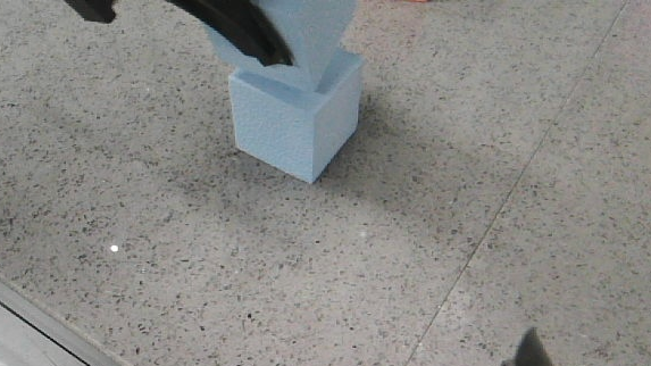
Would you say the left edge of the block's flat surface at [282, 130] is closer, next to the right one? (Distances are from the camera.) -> No.
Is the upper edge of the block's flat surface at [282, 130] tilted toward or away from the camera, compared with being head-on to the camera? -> Toward.
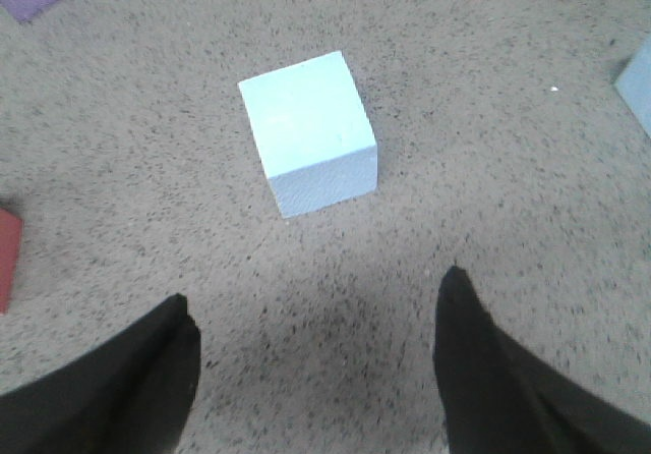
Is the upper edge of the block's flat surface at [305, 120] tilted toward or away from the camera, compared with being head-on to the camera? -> Away.
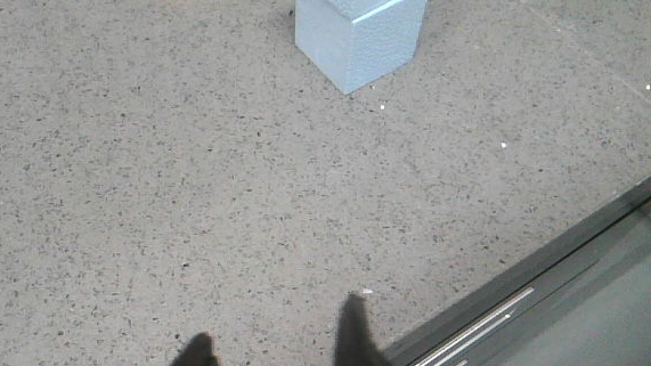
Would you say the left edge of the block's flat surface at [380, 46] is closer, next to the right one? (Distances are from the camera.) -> Yes.
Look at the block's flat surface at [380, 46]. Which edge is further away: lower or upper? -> The lower edge.
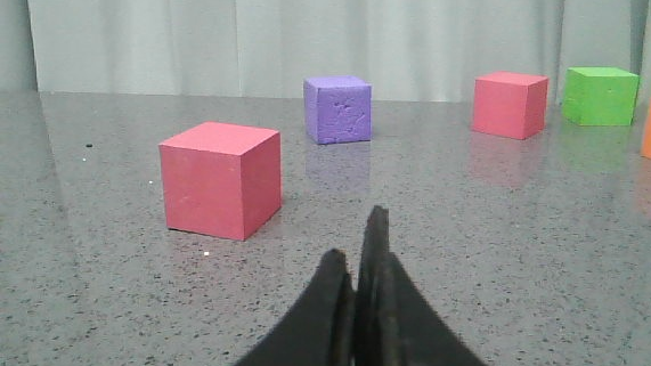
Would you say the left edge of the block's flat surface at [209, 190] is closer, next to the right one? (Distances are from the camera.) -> No.
